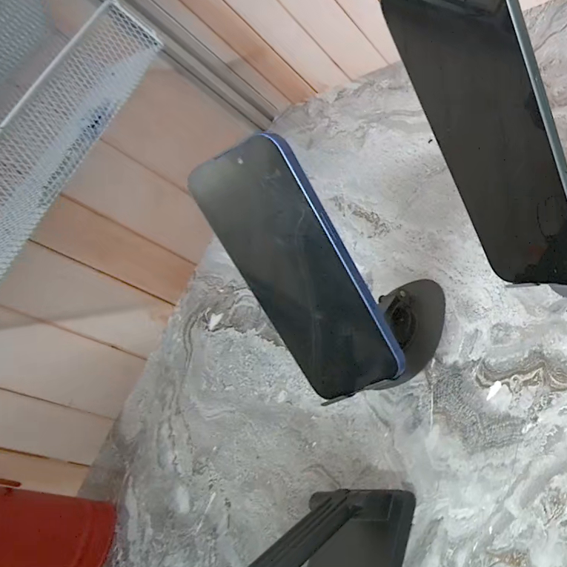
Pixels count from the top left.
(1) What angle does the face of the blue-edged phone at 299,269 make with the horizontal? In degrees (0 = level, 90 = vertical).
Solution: 50 degrees
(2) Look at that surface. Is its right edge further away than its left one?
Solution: no
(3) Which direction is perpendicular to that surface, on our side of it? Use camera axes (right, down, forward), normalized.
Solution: [-0.64, 0.30, -0.71]
